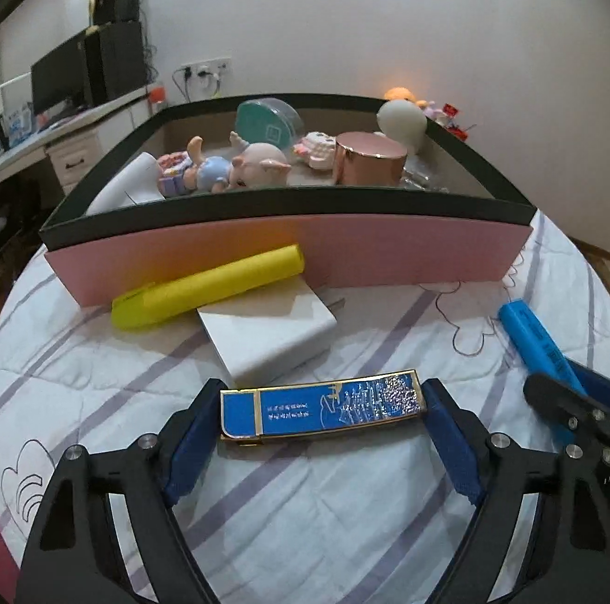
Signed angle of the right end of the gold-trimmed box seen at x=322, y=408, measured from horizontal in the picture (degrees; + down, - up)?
-8
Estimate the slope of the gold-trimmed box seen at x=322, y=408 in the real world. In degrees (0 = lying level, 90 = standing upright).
0°
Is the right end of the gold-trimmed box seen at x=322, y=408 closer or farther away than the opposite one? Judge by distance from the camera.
farther away
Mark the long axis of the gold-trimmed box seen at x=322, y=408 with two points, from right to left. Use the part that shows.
x=423, y=389 and x=219, y=419
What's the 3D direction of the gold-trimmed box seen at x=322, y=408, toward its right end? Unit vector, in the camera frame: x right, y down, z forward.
x=0.99, y=-0.09, z=0.12
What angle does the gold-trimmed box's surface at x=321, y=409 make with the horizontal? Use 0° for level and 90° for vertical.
5°
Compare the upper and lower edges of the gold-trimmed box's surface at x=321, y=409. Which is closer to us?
lower
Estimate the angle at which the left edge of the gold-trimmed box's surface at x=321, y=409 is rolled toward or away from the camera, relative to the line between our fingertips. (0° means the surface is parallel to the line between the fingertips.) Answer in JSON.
{"direction": "toward", "degrees": 5}
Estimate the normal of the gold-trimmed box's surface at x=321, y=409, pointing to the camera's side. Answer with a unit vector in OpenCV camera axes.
x=0.05, y=-0.56, z=-0.83
